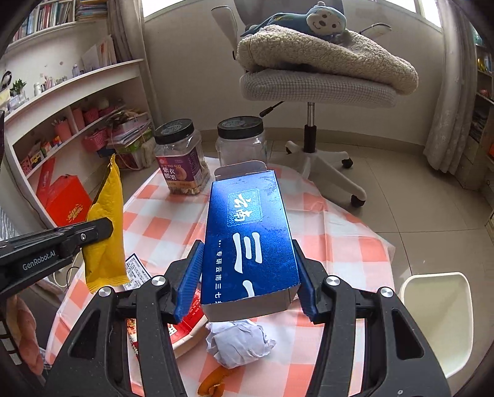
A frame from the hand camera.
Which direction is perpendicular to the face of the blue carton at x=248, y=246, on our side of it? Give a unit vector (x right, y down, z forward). [-0.18, -0.73, -0.66]
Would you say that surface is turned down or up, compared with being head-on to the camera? Up
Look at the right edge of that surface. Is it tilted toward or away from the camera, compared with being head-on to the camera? Toward
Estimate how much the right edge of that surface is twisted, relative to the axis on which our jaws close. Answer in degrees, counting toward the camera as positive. 10
